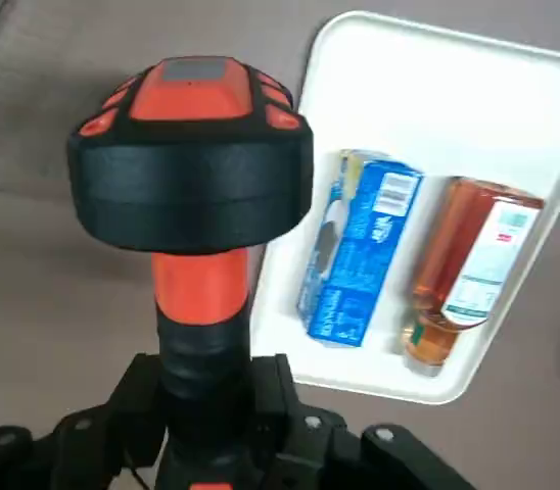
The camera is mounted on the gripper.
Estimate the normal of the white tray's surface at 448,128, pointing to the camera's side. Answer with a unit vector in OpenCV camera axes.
(0.07, 0.37, -0.93)

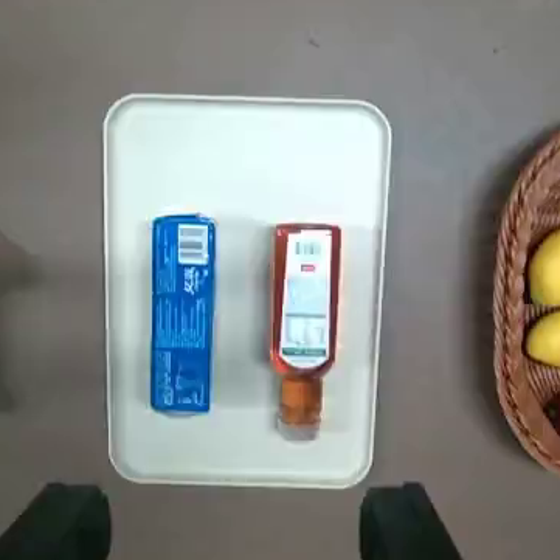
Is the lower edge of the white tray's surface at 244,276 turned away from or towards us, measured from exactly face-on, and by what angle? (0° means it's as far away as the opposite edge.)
7 deg away

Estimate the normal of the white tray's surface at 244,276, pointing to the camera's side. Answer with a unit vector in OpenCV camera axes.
(0.00, 0.12, -0.99)

